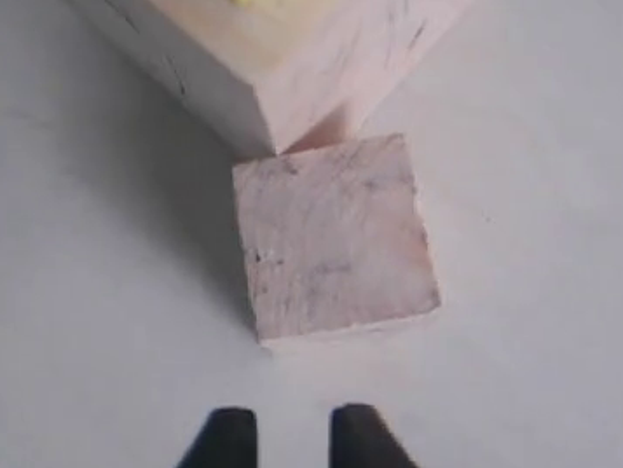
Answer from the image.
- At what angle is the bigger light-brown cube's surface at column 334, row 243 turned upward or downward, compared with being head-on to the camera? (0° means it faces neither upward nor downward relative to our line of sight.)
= Up by 11°
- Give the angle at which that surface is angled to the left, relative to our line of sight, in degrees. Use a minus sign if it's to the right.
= 4
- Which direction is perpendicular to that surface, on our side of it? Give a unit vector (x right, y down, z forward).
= [-0.09, -0.20, -0.98]
